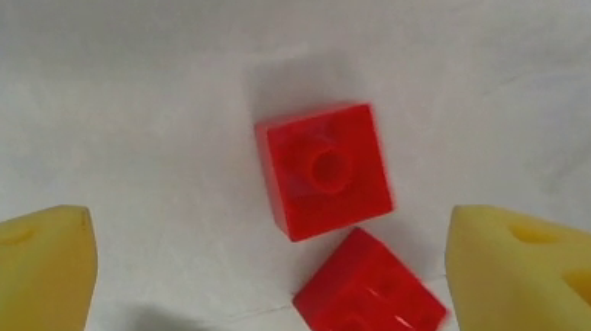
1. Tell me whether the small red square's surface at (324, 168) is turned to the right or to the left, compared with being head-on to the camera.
to the right
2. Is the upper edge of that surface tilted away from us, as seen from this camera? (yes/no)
no
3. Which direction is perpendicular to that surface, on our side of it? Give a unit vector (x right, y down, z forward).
[0.28, 0.14, -0.95]
